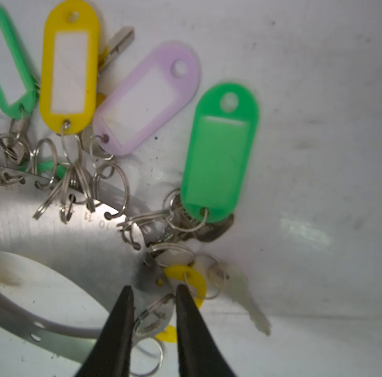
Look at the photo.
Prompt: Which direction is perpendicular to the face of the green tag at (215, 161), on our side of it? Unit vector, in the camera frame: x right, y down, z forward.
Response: (-0.12, 0.23, -0.97)

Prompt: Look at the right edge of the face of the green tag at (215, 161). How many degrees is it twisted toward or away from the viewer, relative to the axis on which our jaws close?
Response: 17 deg toward

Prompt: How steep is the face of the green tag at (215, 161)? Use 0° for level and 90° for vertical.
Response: 4 deg

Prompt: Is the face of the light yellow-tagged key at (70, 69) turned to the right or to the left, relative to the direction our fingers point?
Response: left

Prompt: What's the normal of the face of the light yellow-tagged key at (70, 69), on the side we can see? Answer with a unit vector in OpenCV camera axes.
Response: (-0.01, 0.07, -1.00)

